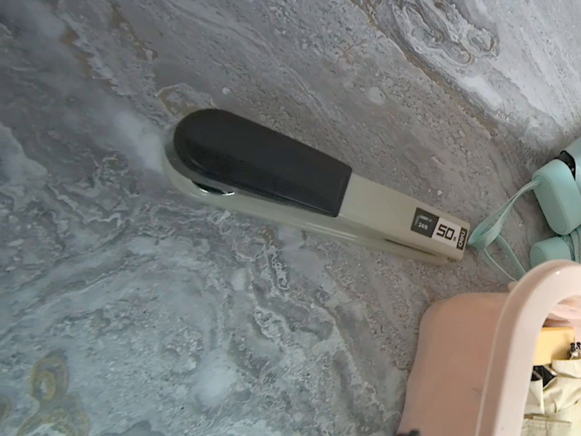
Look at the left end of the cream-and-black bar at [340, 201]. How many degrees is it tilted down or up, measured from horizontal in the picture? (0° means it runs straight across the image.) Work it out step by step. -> Ends: left [168, 139]; right [465, 247]
Result: up by 20°
